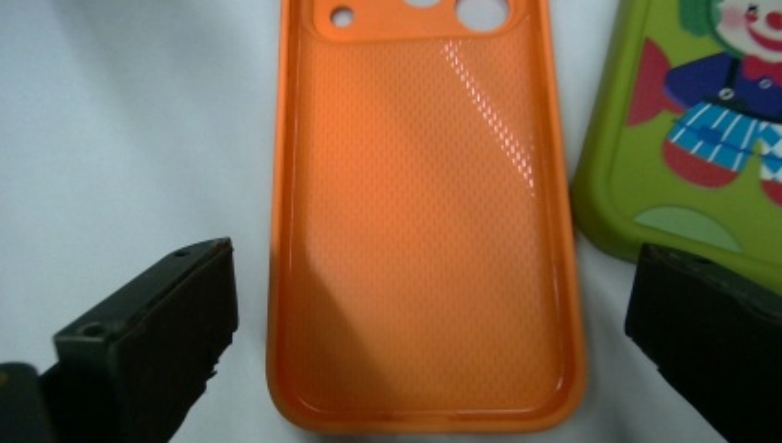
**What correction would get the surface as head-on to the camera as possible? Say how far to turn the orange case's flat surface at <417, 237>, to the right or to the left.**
turn it 1° to the right

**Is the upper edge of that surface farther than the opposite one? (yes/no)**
yes

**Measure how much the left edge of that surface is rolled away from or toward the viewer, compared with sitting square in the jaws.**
5° away from the viewer

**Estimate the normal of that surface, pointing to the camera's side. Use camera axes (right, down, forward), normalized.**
x=-0.07, y=-0.23, z=-0.97

